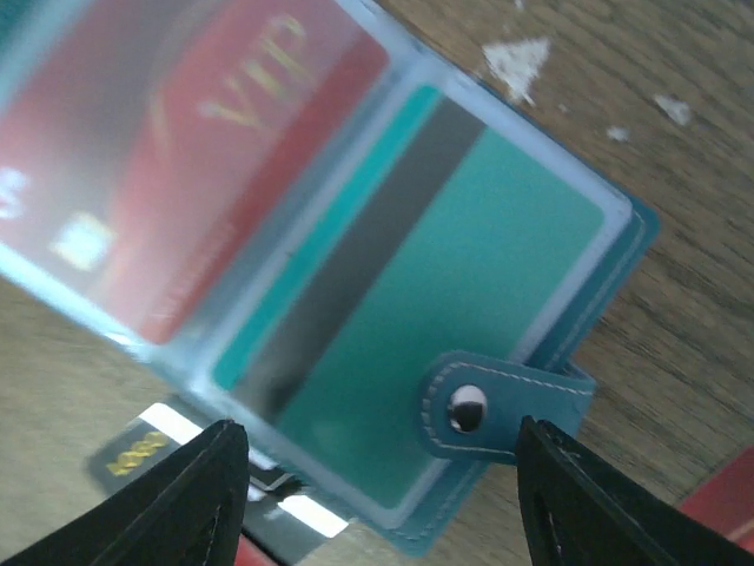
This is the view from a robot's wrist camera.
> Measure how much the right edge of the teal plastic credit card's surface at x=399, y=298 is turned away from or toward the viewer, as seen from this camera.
Away by 6°
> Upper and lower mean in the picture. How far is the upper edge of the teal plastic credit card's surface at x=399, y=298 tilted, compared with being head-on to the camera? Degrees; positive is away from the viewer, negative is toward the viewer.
-3
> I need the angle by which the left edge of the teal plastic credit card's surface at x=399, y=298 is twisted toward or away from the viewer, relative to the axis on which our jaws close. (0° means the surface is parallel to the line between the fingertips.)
Toward by 3°
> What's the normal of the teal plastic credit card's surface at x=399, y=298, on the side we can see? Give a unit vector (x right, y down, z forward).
(0.05, 0.02, -1.00)
